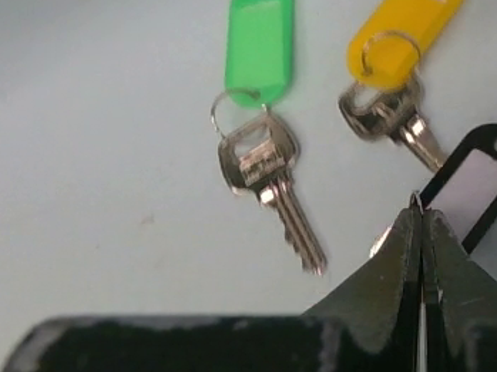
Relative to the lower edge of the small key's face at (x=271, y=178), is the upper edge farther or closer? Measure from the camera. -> Farther
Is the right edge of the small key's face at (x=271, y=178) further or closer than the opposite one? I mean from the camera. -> Closer
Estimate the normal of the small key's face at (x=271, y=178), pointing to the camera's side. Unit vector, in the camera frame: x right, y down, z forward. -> (-0.48, -0.14, -0.87)
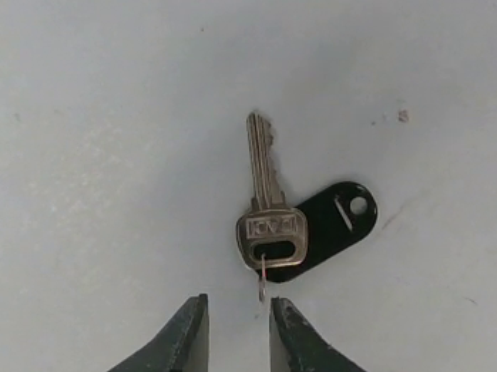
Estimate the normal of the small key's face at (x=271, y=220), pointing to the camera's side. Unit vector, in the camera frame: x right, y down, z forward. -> (0.04, 0.03, -1.00)
